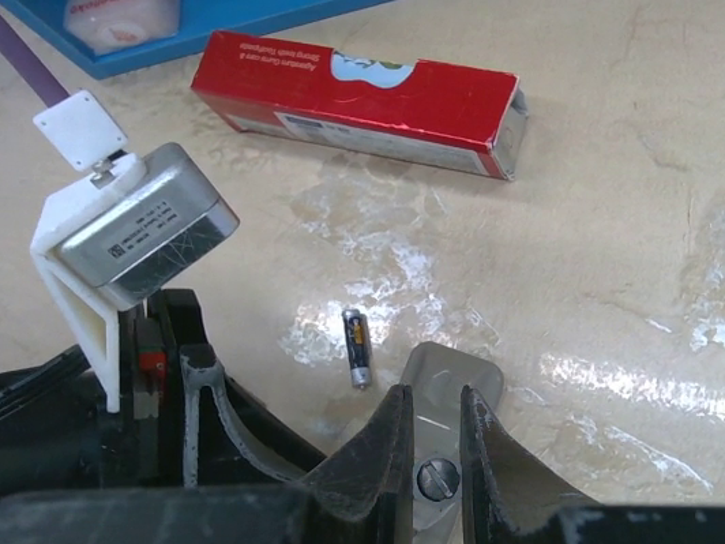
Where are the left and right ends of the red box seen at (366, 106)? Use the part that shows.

(192, 74) and (522, 136)

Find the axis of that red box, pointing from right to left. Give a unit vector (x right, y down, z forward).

(-0.86, -0.25, 0.45)

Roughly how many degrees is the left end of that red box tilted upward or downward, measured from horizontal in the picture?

upward by 11 degrees

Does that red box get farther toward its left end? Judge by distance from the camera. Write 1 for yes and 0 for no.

1

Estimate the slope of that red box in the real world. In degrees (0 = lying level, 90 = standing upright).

1 degree

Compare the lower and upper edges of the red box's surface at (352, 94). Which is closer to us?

the lower edge

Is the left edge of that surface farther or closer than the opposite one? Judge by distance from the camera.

farther

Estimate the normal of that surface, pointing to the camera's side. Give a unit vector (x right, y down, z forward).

(-0.37, -0.30, -0.88)

